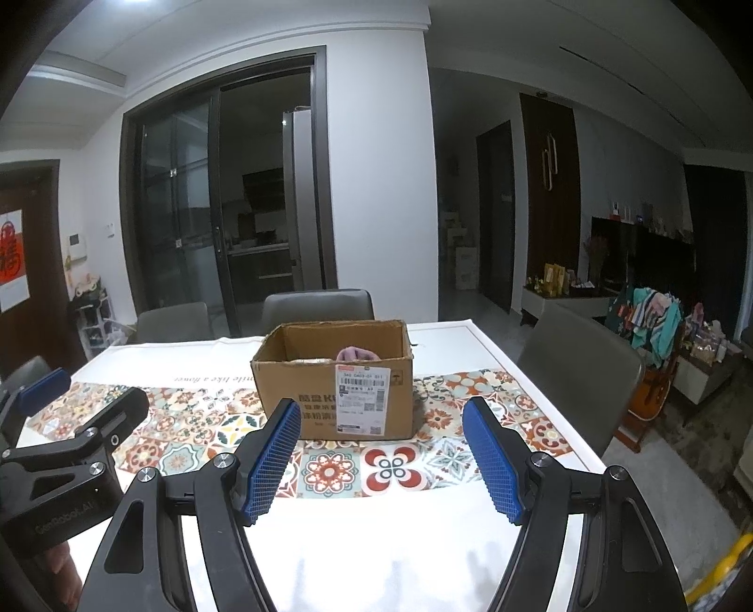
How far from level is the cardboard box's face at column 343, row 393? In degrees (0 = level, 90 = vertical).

89 deg

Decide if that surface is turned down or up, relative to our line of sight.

Down

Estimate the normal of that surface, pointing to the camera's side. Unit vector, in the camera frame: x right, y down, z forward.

[-0.02, 0.33, -0.94]

